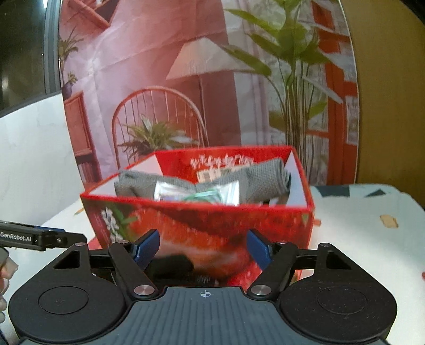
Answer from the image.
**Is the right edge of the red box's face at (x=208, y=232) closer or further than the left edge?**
closer

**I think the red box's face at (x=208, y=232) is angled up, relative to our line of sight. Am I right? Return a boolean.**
false

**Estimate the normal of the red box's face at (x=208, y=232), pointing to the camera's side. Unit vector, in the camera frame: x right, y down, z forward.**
[-0.30, 0.35, -0.89]

